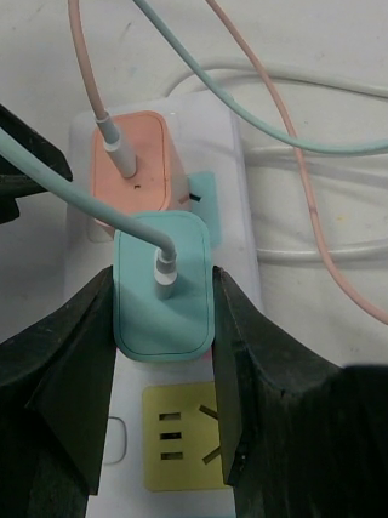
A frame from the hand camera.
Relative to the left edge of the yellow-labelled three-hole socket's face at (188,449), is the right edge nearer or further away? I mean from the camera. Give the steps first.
Normal (right, down, forward): (-0.16, -0.31, -0.94)
Result: Nearer.
